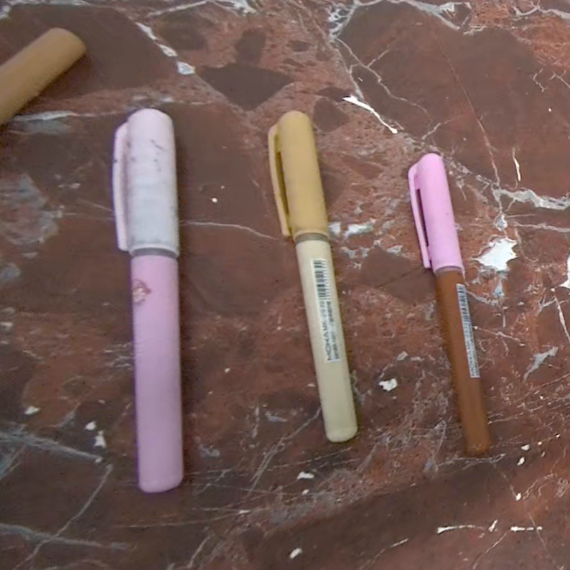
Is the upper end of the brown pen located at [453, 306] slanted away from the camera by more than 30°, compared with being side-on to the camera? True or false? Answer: False
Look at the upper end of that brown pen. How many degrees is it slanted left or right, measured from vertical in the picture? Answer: 11° left
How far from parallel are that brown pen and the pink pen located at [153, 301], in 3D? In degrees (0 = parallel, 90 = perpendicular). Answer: 1°
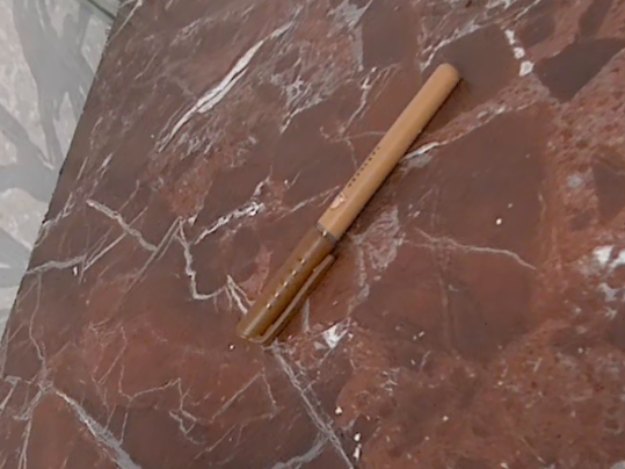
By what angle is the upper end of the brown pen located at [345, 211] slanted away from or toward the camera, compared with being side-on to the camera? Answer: 2° toward the camera
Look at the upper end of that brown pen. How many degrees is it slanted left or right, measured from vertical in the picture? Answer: 36° right
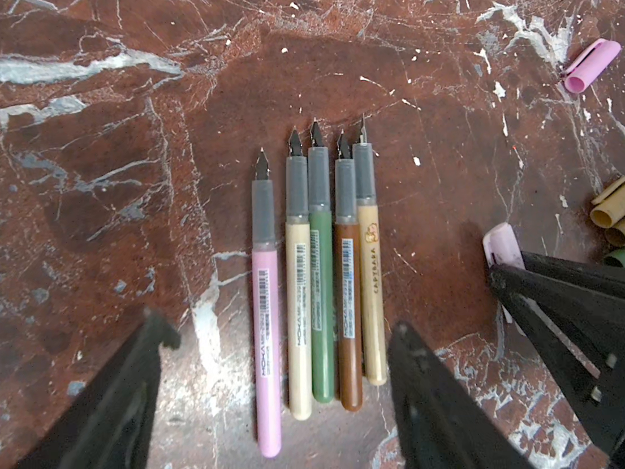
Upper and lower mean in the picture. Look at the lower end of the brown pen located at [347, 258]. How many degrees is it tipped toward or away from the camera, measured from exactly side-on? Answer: 7° away from the camera
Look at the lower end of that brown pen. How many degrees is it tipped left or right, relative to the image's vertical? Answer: 1° right
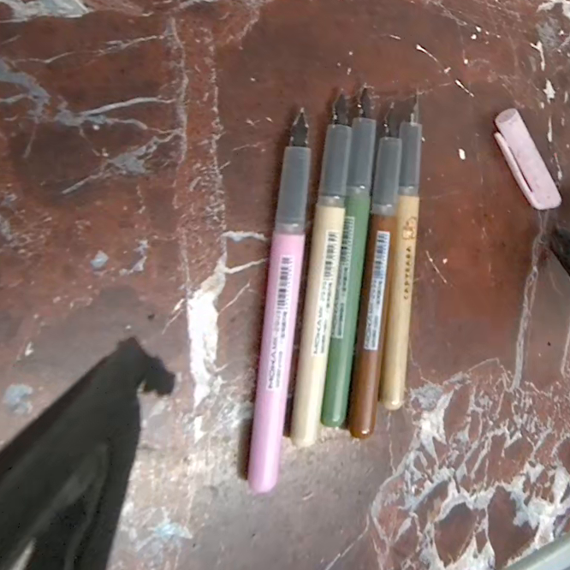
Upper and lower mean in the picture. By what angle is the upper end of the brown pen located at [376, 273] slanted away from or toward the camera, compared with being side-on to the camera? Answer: 3° toward the camera
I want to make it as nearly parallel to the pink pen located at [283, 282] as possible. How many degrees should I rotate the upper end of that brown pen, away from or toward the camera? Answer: Turn it 1° toward the camera
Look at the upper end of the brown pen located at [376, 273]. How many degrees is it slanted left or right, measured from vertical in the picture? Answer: 6° right
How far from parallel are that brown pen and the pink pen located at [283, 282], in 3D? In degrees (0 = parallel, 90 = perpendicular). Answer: 3°
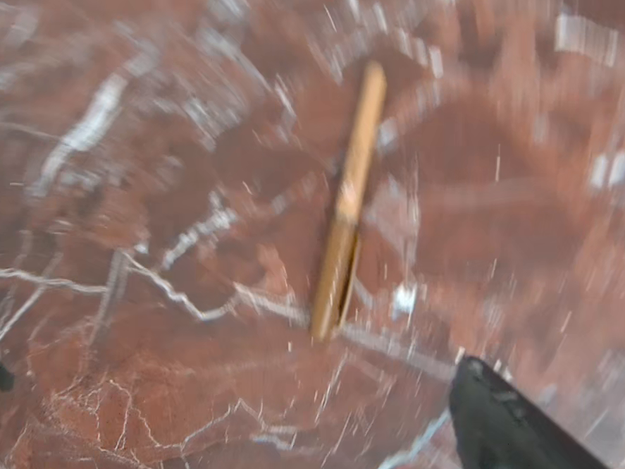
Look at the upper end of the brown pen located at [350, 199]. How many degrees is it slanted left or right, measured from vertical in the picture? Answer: 11° right
